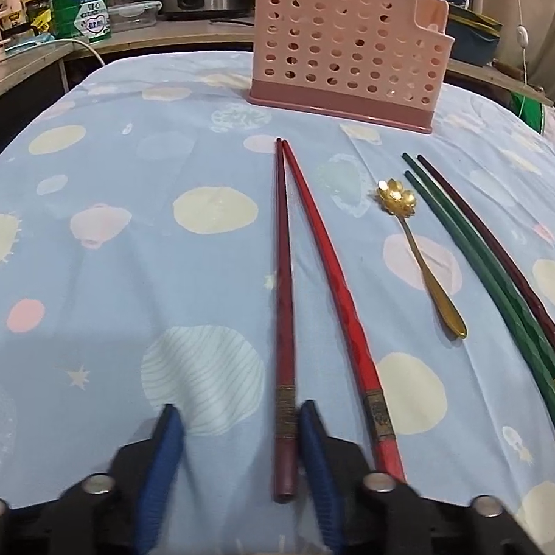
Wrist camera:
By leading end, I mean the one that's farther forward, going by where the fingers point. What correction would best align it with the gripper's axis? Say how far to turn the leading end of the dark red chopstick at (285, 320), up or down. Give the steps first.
Ends: upper (278, 139); lower (284, 502)
Axis, lower to upper (right, down, forward): [-0.01, -0.71, 0.70]
Fingers: [-0.12, -0.17, 0.98]
Result: turn it 36° down
